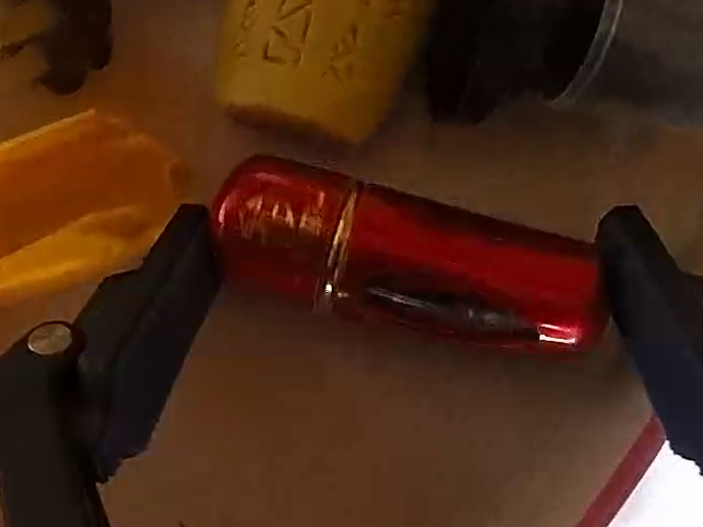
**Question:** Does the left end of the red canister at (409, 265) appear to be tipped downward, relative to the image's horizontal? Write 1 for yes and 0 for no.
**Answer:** 0

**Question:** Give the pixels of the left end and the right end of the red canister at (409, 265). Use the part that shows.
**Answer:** (213, 201) and (608, 314)

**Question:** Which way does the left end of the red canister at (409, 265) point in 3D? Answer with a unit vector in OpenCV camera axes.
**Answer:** x=-0.95, y=-0.30, z=0.07

